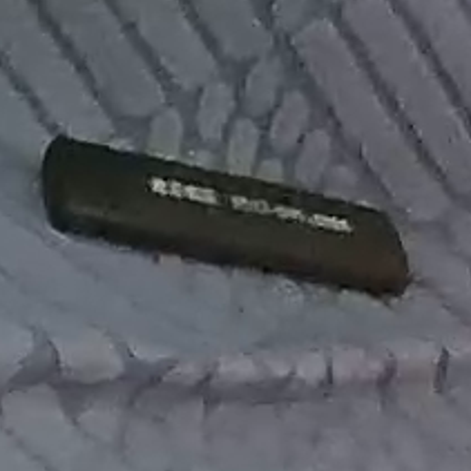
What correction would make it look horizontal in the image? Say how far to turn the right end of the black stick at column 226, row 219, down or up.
turn it up by 12°
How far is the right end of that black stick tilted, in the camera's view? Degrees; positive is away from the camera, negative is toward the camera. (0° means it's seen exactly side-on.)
30
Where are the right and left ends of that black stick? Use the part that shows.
column 415, row 260 and column 36, row 181
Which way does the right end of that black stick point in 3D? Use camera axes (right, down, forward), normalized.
[0.85, 0.17, 0.50]
